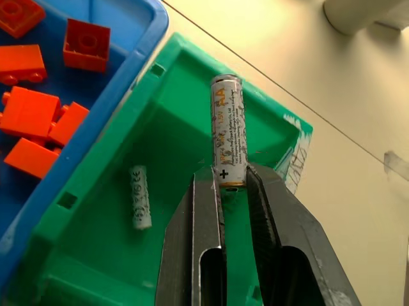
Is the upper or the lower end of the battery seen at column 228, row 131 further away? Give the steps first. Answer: Ends: upper column 224, row 74; lower column 231, row 187
Axis, lower to upper (right, down, forward): [-0.02, -0.92, 0.38]
Result: upper
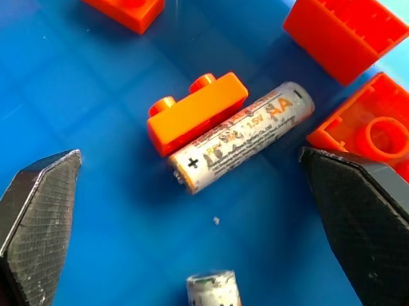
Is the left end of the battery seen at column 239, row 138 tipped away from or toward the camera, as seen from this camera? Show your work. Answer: Ends: left column 178, row 180; right column 307, row 92
Axis, right to left (right, down, forward): [-0.78, 0.53, -0.33]
Result: toward
